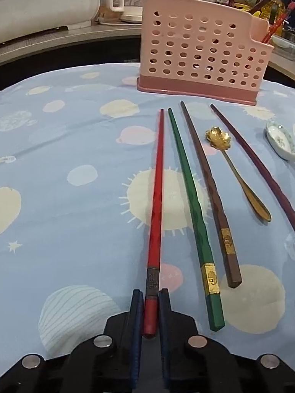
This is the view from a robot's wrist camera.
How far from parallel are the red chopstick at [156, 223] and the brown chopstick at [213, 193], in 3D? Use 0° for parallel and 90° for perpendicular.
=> 6 degrees
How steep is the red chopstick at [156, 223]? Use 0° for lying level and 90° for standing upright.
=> 1 degree
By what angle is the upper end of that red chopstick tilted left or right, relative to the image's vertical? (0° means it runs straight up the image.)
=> 3 degrees right
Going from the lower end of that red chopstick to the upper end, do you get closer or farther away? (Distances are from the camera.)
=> farther away
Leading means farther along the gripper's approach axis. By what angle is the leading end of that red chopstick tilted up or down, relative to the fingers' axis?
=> 40 degrees up
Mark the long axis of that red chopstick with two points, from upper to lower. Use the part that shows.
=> [162, 109] and [149, 337]
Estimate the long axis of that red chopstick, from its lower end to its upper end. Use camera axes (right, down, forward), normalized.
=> x=0.07, y=-0.72, z=0.69
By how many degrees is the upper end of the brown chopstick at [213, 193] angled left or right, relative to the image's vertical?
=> 17 degrees left
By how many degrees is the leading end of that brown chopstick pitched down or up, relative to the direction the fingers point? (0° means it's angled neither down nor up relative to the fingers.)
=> 41 degrees up
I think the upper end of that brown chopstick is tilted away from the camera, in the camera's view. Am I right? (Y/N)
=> Y
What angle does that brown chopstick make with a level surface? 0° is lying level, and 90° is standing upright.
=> 1 degree
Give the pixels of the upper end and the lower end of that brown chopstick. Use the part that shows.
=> [181, 101] and [236, 287]
